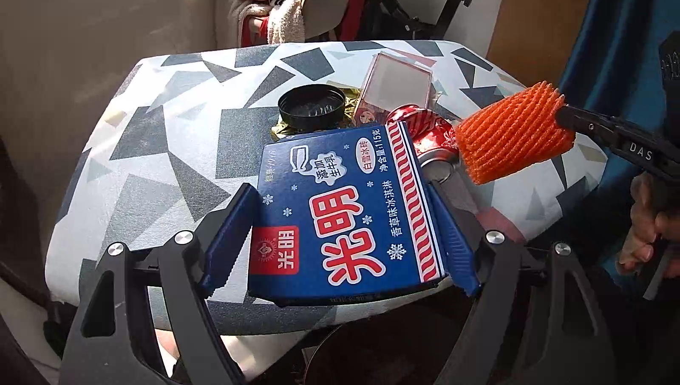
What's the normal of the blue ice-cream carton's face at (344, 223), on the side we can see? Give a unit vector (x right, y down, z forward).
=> (-0.16, -0.50, -0.85)
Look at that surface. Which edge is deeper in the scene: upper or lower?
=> upper
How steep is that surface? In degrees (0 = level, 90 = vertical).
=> 14°
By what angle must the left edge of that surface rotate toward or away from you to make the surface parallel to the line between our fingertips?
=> turn it 10° toward me
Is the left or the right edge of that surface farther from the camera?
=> left
